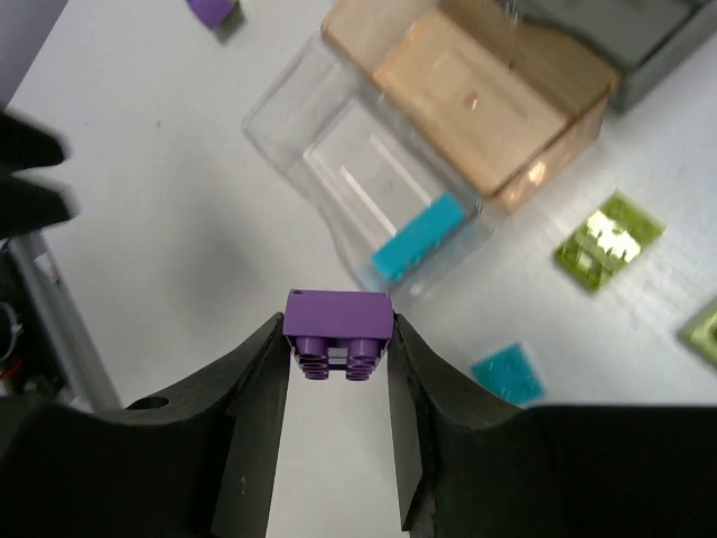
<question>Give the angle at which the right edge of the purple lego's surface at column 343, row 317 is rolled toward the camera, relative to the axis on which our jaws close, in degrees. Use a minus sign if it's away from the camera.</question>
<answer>-1</answer>
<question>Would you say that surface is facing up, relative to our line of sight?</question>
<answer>Yes.</answer>
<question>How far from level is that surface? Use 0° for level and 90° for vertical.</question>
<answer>40°.</answer>
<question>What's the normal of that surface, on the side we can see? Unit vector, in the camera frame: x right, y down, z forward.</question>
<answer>x=0.02, y=-0.59, z=-0.81</answer>
